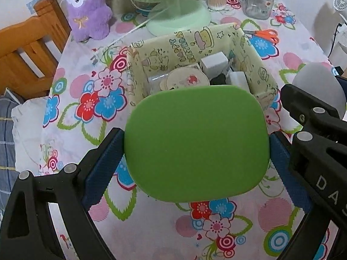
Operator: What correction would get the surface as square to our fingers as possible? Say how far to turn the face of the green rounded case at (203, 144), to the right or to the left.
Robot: 0°.
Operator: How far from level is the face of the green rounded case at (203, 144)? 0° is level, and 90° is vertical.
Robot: 18°.
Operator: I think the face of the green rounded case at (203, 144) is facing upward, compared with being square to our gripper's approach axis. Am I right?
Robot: Yes.
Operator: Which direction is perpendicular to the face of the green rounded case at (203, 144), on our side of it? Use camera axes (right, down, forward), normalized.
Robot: (-0.11, -0.04, -0.99)
